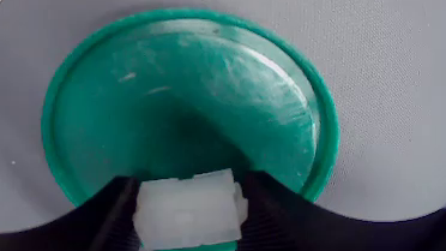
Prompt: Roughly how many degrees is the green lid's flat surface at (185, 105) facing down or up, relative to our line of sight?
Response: Down by 18 degrees.

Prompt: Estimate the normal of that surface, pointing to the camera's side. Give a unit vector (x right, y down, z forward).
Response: x=-0.01, y=0.37, z=-0.93

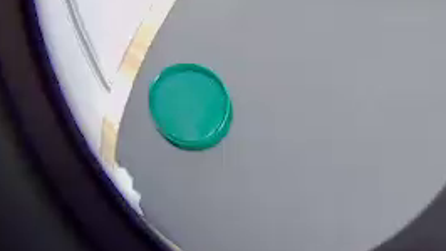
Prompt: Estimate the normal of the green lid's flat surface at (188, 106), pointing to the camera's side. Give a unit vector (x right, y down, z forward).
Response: x=-0.34, y=-0.61, z=-0.71

